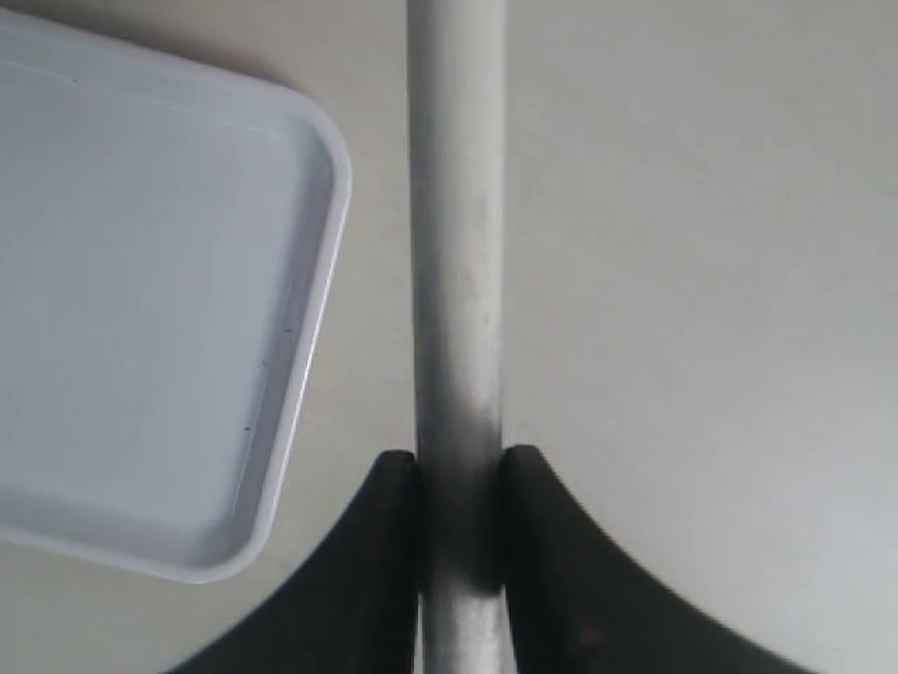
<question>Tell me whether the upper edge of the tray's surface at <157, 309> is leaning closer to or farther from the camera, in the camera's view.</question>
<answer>Closer</answer>
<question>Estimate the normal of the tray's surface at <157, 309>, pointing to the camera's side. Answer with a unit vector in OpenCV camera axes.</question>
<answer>(0.02, 0.23, -0.97)</answer>
